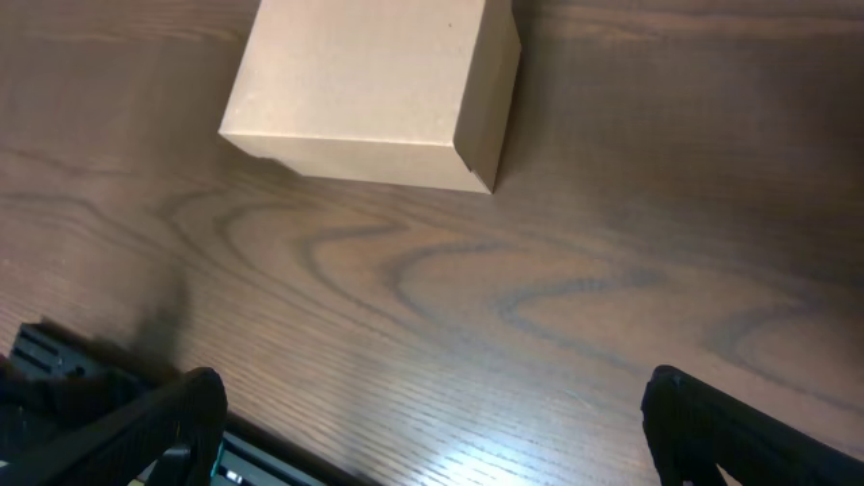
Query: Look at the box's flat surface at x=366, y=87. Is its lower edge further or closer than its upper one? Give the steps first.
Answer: Normal (right, down, forward): x=-0.35, y=-0.22, z=-0.91
Result: closer
